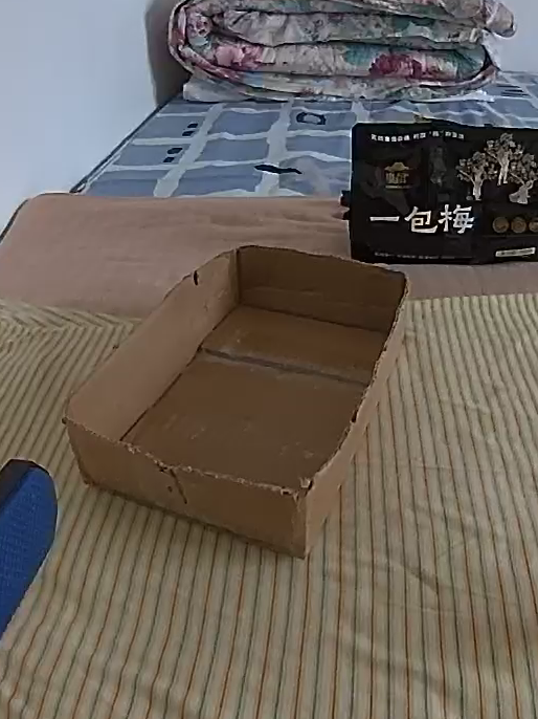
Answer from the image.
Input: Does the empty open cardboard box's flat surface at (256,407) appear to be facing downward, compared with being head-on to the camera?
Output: No.
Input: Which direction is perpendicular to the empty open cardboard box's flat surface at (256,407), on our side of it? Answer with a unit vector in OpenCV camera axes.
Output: [-0.06, -0.80, -0.59]
